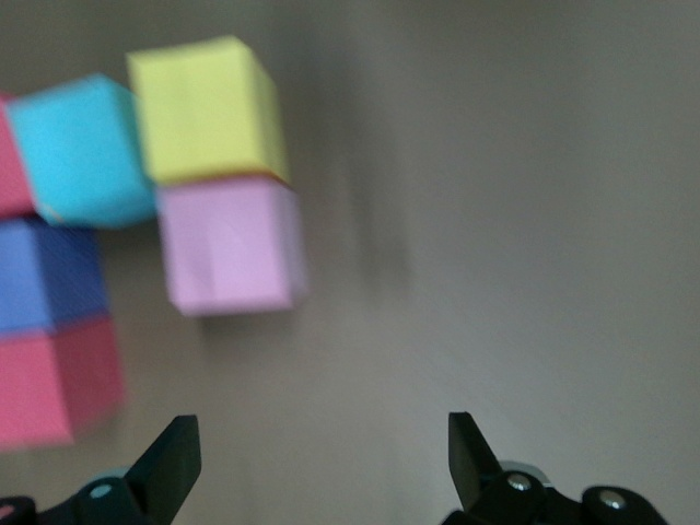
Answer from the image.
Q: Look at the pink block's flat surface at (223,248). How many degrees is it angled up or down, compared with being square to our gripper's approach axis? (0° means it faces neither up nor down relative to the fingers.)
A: up by 6°
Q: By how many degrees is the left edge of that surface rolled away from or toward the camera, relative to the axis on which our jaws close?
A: away by 2°
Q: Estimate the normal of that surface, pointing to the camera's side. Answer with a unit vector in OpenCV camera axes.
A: (-0.03, 0.02, -1.00)
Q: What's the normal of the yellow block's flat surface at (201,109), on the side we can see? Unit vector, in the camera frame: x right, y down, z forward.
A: (-0.05, 0.02, -1.00)
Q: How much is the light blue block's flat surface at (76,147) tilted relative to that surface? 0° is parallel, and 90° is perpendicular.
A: 2°
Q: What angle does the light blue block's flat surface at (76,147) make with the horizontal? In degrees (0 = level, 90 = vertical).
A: 1°
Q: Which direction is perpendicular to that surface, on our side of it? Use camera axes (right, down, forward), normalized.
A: (-0.05, 0.07, -1.00)
